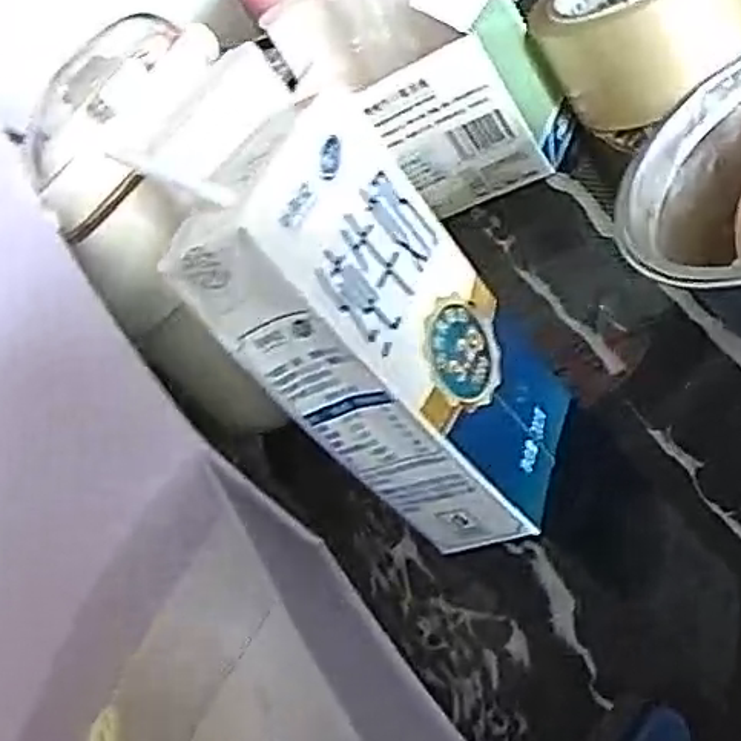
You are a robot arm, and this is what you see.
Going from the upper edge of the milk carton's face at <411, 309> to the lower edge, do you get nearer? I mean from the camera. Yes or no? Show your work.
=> Normal (right, down, forward): (0.66, -0.19, -0.73)
Result: Yes
